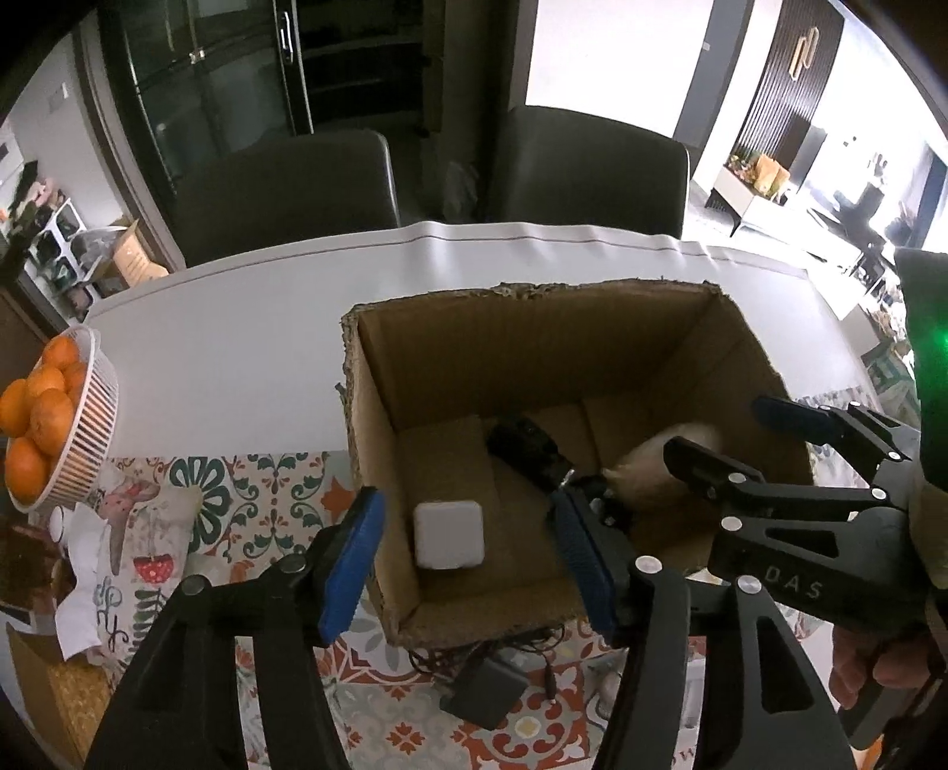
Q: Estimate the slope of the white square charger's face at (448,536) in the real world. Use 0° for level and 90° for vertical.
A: 10°
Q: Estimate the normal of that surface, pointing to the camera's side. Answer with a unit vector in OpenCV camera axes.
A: (0.05, -0.35, -0.94)
